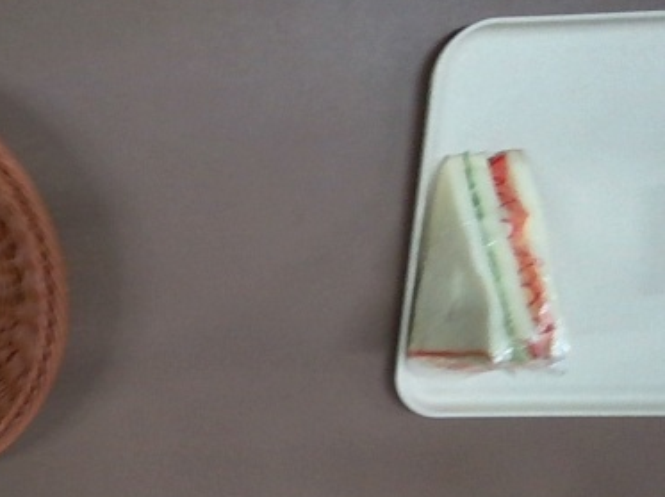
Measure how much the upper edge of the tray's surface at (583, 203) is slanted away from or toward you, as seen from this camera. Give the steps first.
Normal (right, down, forward): [0.25, 0.20, -0.95]
Result: 11° toward me
